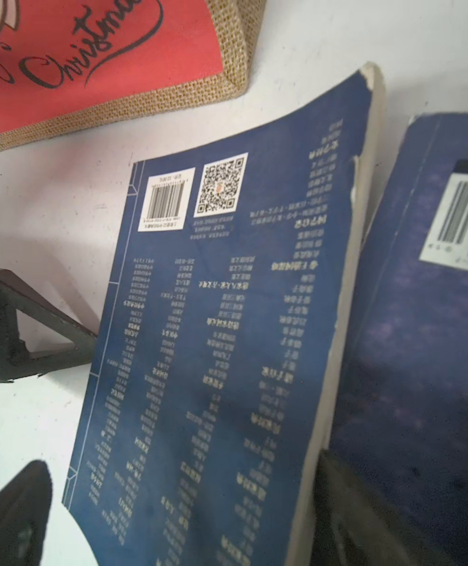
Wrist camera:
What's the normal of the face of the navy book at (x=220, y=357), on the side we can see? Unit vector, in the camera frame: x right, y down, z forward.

x=-0.55, y=-0.24, z=-0.80

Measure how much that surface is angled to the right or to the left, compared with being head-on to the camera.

35 degrees left.

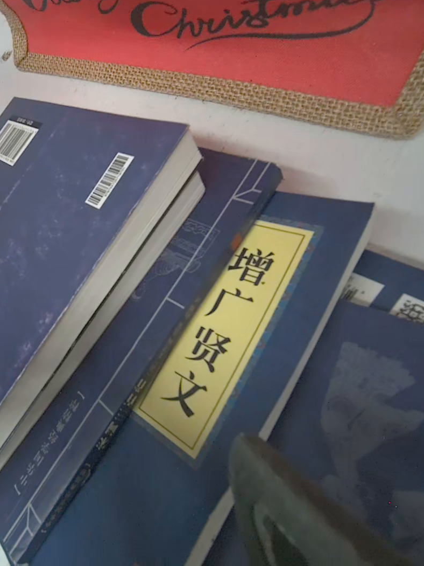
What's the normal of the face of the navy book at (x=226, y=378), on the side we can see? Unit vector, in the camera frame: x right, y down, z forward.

x=-0.11, y=-0.37, z=-0.92

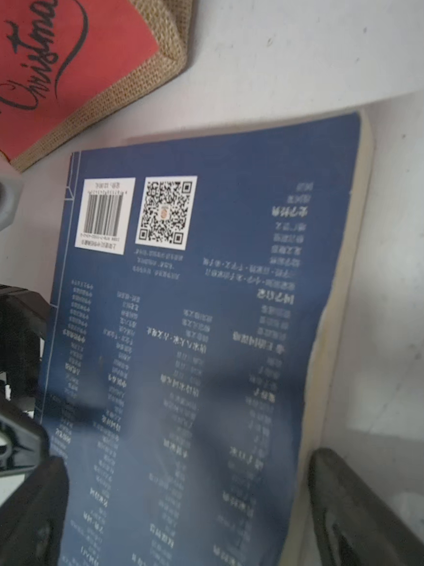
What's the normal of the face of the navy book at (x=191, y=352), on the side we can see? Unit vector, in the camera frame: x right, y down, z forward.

x=-0.50, y=-0.09, z=-0.86

